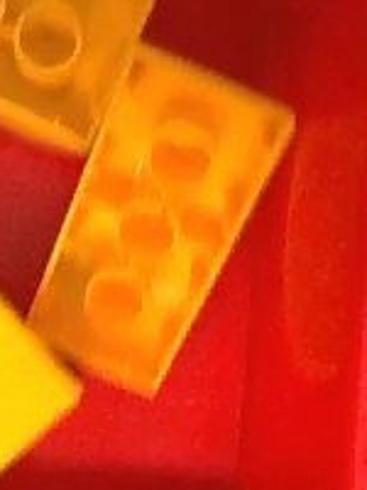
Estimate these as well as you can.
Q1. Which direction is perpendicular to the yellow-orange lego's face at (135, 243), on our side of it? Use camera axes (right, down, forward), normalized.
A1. [-0.06, 0.06, -1.00]

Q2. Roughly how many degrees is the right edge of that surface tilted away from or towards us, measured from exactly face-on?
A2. towards us by 6 degrees

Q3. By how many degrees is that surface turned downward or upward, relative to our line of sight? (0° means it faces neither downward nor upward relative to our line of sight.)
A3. downward by 3 degrees

